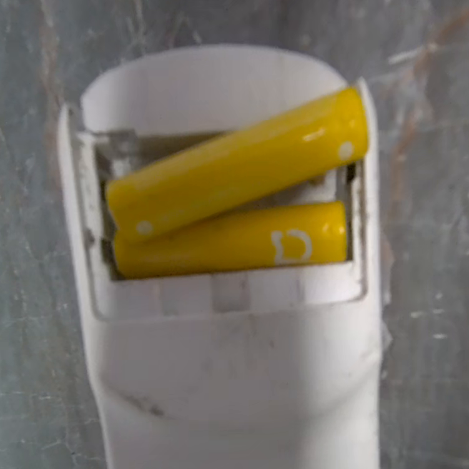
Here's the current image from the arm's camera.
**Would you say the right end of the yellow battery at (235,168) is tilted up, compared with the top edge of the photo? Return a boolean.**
True

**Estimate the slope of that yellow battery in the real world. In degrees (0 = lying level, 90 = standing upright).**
23 deg.

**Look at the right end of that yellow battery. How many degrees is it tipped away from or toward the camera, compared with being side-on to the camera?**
Toward the camera by 3 deg.

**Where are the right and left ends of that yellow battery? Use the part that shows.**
(365,115) and (112,218)

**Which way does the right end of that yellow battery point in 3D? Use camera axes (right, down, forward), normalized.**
(0.94, -0.33, -0.10)

